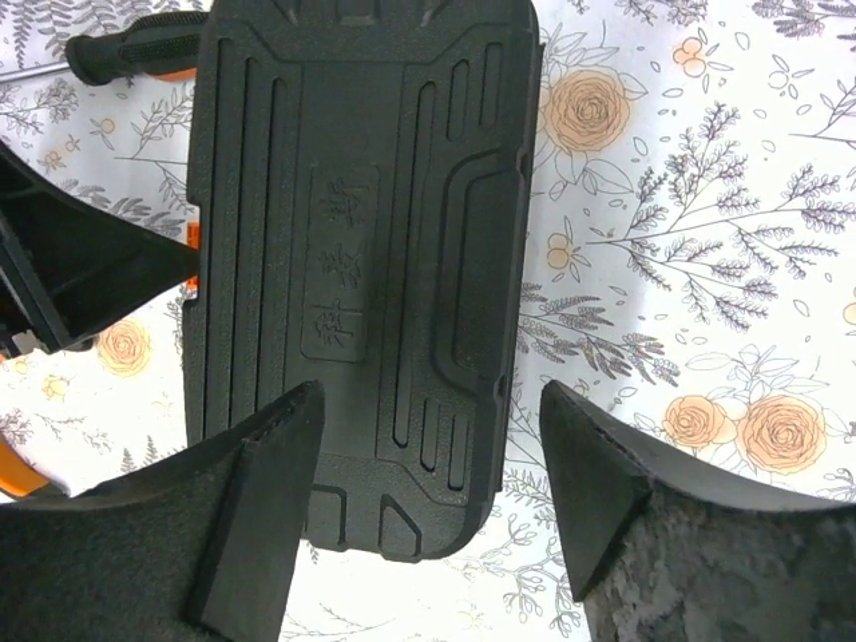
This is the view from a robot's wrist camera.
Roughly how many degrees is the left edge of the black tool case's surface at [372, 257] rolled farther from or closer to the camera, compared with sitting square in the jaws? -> 10° farther
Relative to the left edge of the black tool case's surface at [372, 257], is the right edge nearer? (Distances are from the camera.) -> yes
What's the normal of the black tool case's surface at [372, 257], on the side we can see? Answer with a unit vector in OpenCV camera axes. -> (-0.18, 0.07, -0.98)
